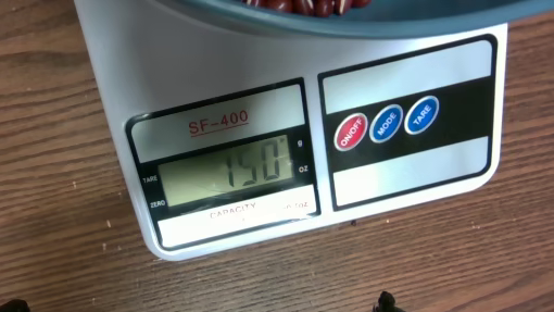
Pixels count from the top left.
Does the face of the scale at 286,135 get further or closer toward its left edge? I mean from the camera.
Closer.
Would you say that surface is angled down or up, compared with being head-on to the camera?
Down.
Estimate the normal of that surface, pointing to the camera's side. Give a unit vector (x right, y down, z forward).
x=0.25, y=0.20, z=-0.95
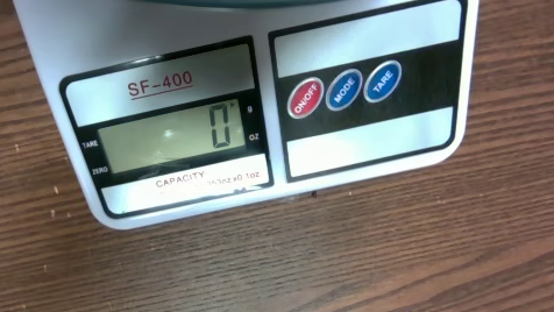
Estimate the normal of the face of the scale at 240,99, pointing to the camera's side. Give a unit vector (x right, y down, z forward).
x=0.21, y=0.31, z=-0.93
